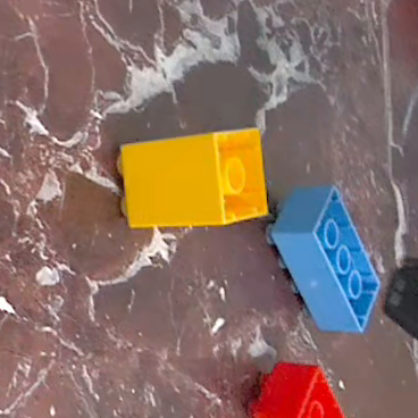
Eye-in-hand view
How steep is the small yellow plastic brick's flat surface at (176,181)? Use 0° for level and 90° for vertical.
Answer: 86 degrees
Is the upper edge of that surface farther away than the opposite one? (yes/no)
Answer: no
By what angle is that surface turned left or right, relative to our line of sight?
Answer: left by 25 degrees
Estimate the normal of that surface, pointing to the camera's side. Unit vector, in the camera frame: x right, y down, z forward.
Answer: (-0.39, 0.20, -0.90)
